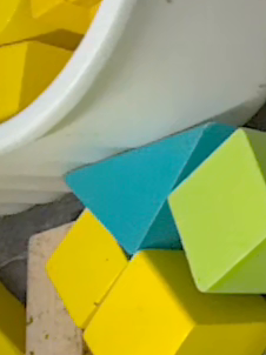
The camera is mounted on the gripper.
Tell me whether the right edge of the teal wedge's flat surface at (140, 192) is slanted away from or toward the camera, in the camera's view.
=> toward
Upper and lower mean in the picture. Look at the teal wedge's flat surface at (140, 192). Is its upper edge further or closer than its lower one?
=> further
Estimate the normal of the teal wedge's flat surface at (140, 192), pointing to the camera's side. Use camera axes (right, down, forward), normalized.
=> [-0.79, -0.14, -0.59]
